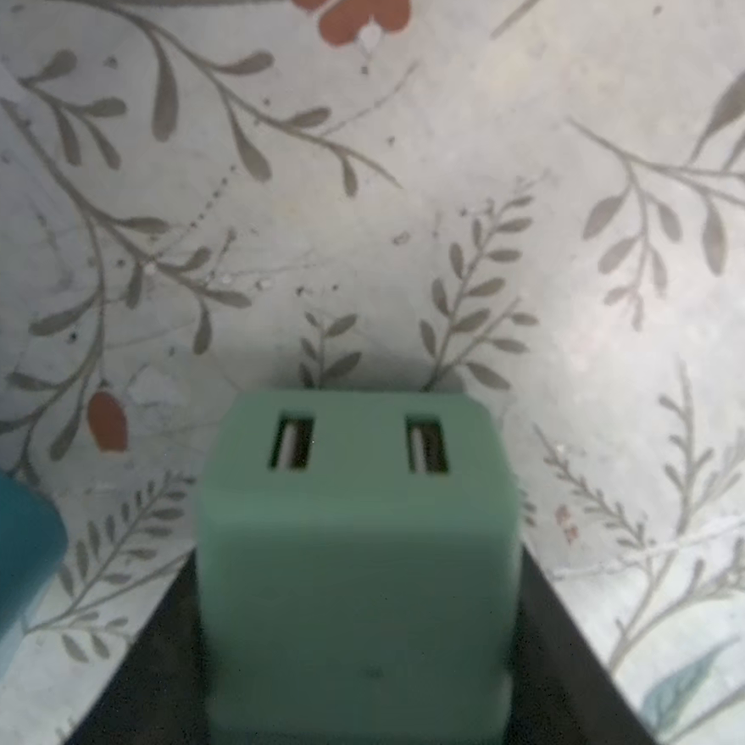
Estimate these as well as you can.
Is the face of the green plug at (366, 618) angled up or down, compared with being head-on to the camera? down
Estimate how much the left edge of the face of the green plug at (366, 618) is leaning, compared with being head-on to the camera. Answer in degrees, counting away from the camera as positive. 1
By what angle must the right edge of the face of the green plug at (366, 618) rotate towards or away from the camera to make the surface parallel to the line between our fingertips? turn it away from the camera by 2 degrees
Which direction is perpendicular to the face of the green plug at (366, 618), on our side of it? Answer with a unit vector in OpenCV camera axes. [0.01, 0.41, -0.91]
